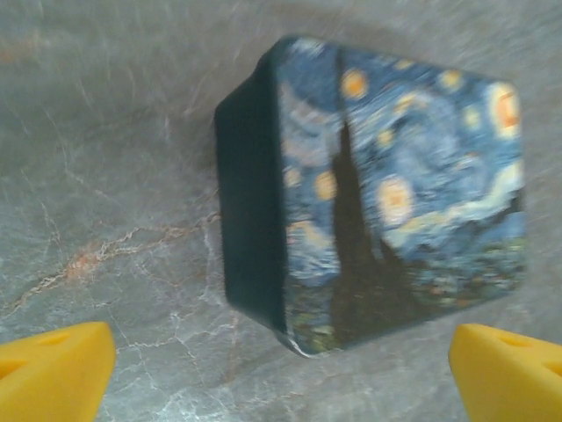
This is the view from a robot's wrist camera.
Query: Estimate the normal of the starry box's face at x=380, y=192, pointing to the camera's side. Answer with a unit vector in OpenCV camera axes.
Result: (0.49, -0.03, -0.87)
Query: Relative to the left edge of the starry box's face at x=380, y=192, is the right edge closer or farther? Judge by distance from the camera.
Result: farther
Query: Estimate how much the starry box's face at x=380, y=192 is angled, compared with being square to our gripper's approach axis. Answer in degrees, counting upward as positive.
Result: 27
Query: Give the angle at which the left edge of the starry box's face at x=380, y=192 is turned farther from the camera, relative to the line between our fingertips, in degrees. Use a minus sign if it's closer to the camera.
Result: -30
